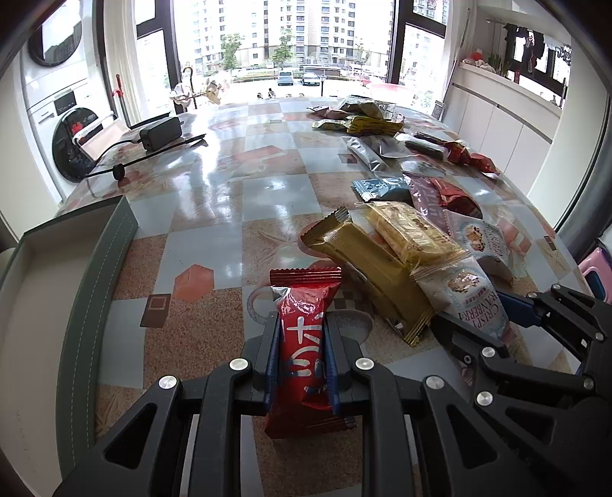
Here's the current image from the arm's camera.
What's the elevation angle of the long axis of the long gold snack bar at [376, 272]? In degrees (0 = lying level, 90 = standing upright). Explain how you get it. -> Ends: upper [321, 216]; lower [429, 331]
Axis, lower to upper (right, down, forward): [-0.65, -0.70, 0.31]
Up: [0.02, -0.66, -0.75]
Result: 12°
